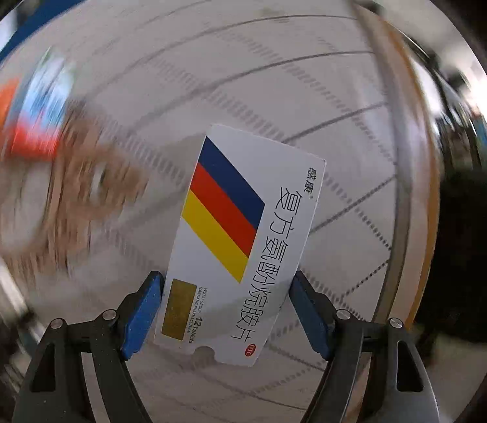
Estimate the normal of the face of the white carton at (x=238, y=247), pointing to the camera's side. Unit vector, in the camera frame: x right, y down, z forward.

(0.07, 0.03, -1.00)

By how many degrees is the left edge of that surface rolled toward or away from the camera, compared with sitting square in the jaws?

1° away from the camera

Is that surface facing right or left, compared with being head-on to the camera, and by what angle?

3° right

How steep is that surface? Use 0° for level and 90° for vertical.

2°

